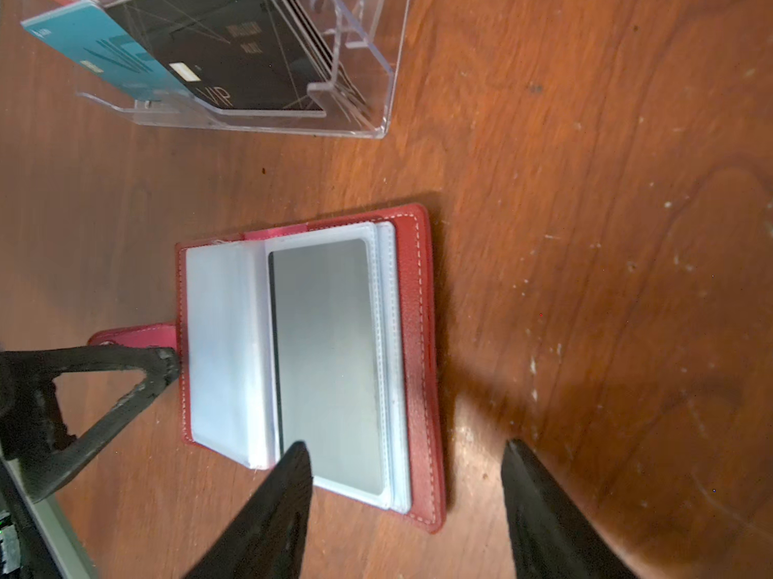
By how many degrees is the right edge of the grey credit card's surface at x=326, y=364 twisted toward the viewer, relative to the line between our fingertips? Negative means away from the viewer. 31
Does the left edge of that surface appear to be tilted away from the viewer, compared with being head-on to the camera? yes
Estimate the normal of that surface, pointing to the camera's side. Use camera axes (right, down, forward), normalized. (-0.55, 0.06, -0.83)
